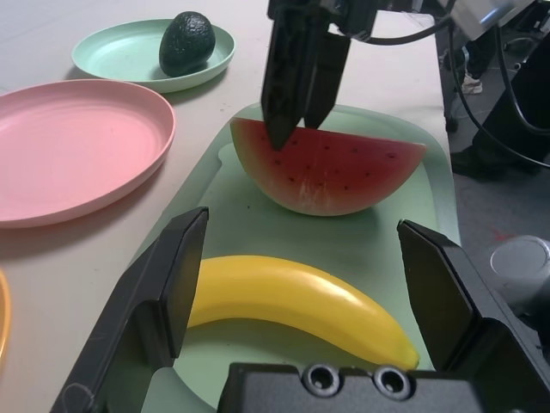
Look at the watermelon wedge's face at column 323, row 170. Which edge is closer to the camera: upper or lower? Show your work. Normal (right, down, forward): [-0.15, 0.42, -0.90]
Result: the upper edge
